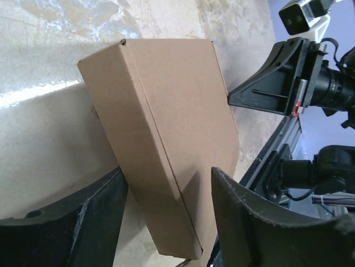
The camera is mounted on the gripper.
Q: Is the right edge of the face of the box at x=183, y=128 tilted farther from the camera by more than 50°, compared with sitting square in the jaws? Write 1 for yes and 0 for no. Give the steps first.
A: Normal (right, down, forward): x=0.88, y=-0.17, z=-0.44
Line between the fingertips: x=1.00, y=0.00, z=0.00
Result: 1
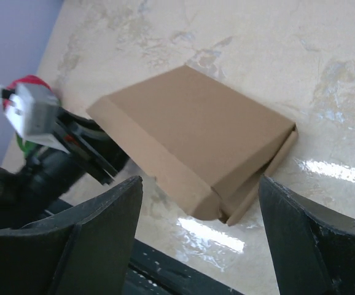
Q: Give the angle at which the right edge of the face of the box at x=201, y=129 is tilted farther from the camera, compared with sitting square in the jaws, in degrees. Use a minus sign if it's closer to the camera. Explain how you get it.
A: Normal (right, down, forward): x=-0.01, y=-0.74, z=-0.67
Line between the fingertips: x=0.99, y=0.00, z=-0.10
Result: 3
